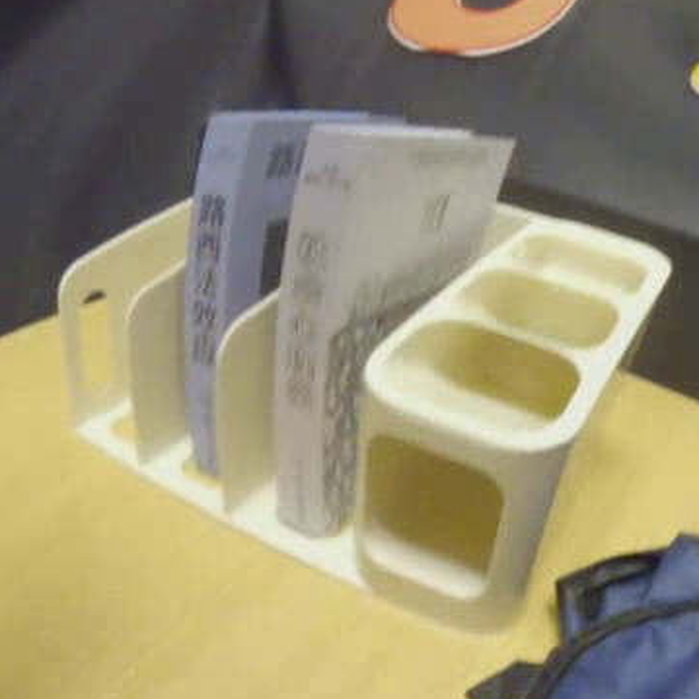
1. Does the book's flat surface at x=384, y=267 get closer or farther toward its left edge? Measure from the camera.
closer
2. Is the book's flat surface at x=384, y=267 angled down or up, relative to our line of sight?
down
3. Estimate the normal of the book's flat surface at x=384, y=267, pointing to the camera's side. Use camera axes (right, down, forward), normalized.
[0.82, 0.30, -0.48]
